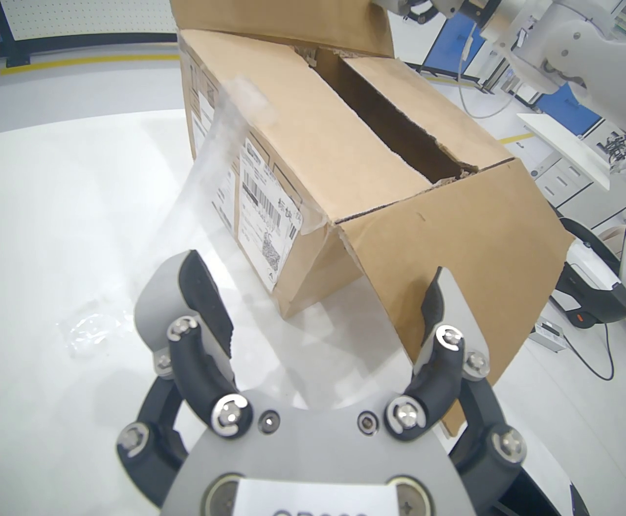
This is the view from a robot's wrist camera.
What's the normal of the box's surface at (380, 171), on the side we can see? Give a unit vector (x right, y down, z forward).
x=0.30, y=-0.50, z=-0.81
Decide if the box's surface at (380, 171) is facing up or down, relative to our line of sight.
Up.
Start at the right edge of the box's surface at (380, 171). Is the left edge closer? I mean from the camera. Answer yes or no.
Yes.
